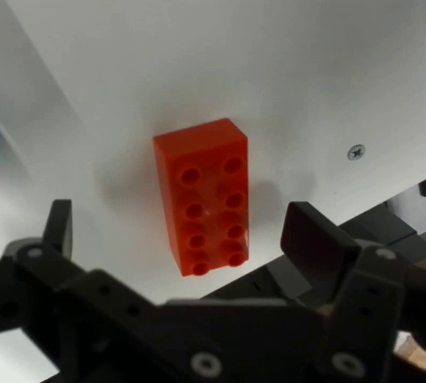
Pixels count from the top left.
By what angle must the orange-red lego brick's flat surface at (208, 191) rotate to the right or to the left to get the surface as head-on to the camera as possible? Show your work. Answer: Normal (right, down, forward): [0.31, 0.50, -0.81]
Result: Turn it to the left by 20°
